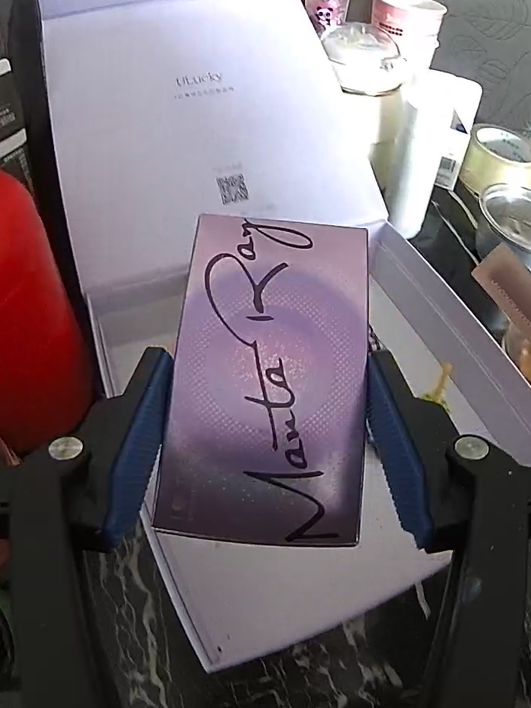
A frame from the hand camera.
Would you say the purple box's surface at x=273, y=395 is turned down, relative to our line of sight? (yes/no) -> no
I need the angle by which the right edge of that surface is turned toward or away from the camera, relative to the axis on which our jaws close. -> away from the camera by 2°
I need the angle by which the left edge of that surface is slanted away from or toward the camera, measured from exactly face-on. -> toward the camera by 5°
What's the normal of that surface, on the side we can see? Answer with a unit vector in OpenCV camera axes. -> x=0.06, y=-0.24, z=-0.97
